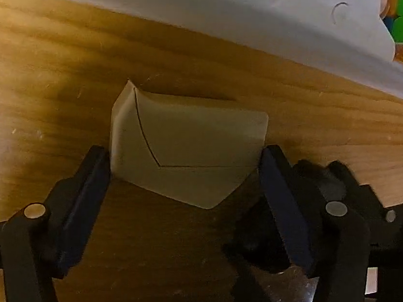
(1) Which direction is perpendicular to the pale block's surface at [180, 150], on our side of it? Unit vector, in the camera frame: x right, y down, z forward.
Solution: (0.24, 0.48, -0.84)
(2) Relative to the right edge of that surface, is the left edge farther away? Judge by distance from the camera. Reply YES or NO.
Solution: NO
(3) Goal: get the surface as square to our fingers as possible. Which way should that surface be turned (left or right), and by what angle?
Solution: turn it left by 10 deg
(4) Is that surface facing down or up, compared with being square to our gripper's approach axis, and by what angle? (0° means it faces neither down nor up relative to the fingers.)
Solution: up by 1 deg
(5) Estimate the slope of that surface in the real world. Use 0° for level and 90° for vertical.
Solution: 10 deg
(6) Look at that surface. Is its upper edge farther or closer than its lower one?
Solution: closer
